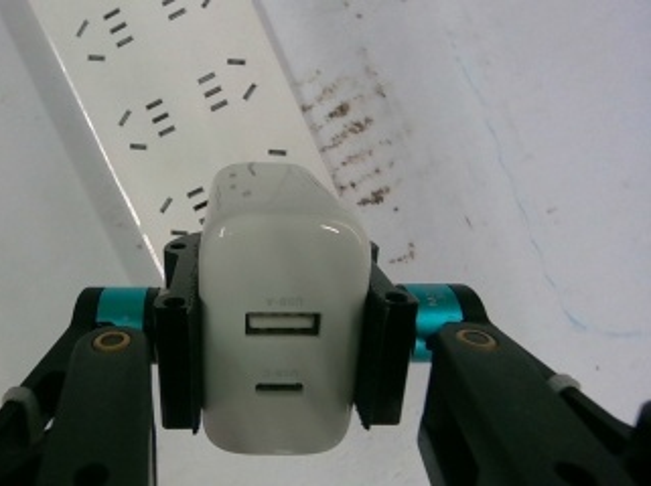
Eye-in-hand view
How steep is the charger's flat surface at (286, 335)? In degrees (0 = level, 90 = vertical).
10°
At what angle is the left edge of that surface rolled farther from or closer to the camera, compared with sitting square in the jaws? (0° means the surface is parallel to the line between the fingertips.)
farther by 1°
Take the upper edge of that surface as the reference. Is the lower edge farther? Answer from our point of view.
yes
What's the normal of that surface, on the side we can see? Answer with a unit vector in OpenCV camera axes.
x=0.21, y=0.29, z=-0.93
